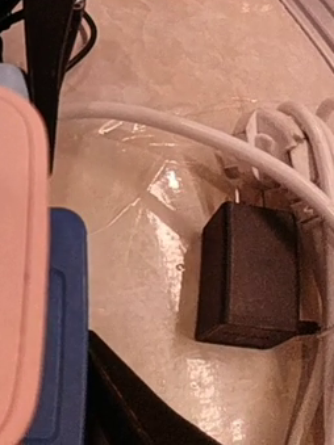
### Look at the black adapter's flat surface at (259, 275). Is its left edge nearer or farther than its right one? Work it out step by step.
Normal (right, down, forward): x=0.33, y=-0.44, z=-0.84
Result: nearer

